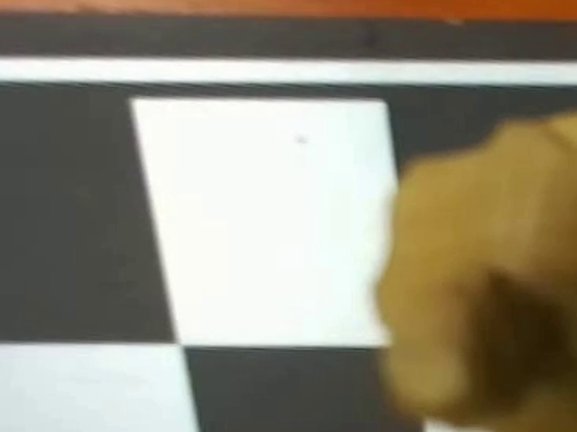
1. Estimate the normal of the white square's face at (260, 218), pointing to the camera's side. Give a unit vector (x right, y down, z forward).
[-0.49, 0.11, -0.86]
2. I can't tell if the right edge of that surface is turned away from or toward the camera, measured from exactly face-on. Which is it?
Toward the camera
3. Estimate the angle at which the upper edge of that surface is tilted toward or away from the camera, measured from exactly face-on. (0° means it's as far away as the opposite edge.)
7 degrees toward the camera
